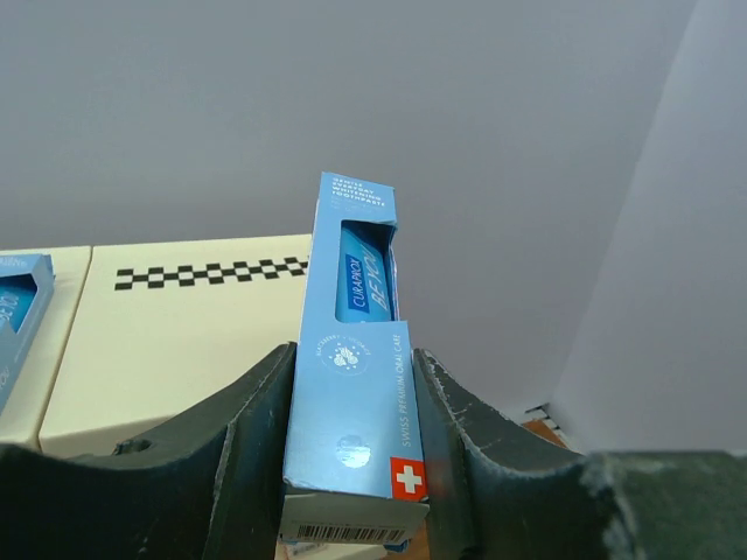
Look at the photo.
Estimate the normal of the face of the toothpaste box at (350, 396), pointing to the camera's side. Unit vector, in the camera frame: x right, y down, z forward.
x=0.19, y=-0.76, z=-0.62
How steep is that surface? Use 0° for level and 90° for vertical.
13°
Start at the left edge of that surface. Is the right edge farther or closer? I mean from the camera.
farther
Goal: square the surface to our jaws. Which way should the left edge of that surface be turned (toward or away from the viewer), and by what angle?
turn it 11° away from the viewer
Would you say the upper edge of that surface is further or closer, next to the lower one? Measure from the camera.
further
